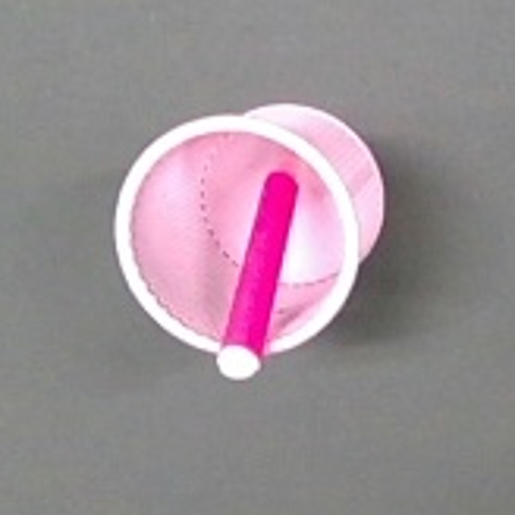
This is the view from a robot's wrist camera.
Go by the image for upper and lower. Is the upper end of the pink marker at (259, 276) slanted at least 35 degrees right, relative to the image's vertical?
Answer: no
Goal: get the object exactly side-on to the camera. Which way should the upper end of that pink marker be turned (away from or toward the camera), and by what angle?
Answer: turn it 38 degrees toward the camera
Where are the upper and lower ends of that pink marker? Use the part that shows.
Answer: (285, 173) and (234, 379)
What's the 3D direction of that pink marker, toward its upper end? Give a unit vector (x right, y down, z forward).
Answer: [0.19, -0.76, 0.62]
